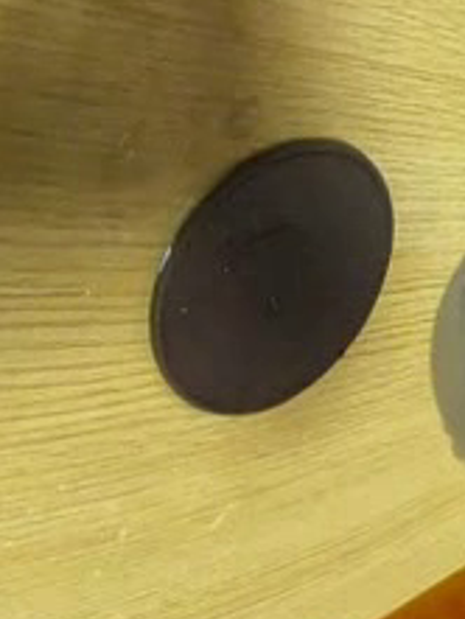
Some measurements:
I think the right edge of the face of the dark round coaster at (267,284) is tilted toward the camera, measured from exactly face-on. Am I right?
No

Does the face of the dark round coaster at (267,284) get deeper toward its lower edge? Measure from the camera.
Yes

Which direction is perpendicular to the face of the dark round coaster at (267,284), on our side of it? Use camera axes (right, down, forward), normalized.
[0.65, 0.39, -0.66]

